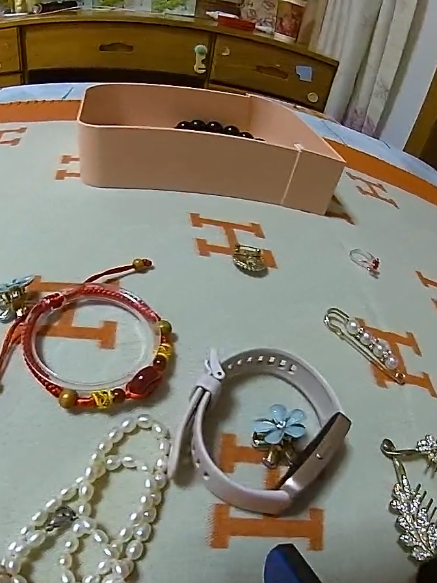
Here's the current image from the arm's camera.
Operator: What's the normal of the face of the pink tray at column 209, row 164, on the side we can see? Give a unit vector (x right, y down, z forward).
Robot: [0.15, 0.69, -0.71]
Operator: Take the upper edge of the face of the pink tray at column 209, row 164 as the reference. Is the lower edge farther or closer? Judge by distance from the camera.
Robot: Farther.
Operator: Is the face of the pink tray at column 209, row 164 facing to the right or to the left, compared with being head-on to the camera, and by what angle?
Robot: 10 deg right.
